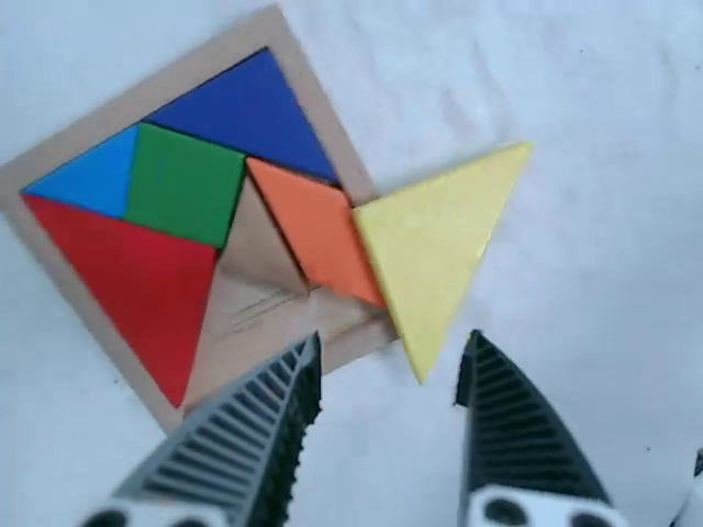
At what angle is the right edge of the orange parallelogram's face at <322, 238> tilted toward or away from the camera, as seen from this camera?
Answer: 3° toward the camera.
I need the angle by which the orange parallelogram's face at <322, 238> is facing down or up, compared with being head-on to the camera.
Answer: 11° down.
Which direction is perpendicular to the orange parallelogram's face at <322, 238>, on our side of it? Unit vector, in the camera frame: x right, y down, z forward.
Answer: x=0.00, y=0.24, z=-0.97
